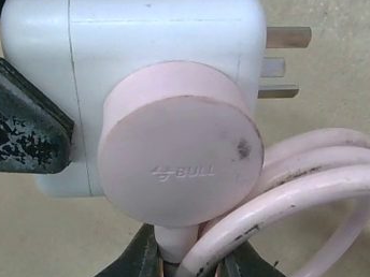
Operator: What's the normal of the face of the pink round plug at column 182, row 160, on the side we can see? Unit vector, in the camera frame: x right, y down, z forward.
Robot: [0.06, 0.45, -0.89]
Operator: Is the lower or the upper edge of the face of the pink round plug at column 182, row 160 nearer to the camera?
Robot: Upper.
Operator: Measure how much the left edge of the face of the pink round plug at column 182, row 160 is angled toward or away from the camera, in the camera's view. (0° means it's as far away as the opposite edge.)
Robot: Toward by 4°.
